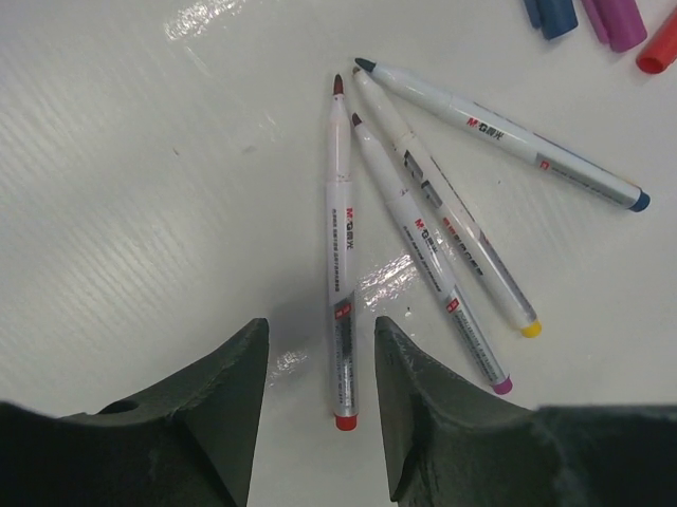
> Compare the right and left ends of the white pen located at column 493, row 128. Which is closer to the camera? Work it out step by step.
Ends: right column 646, row 206; left column 355, row 59
Axis, left to right (right, down, forward): [0.91, 0.35, 0.21]
Result: left
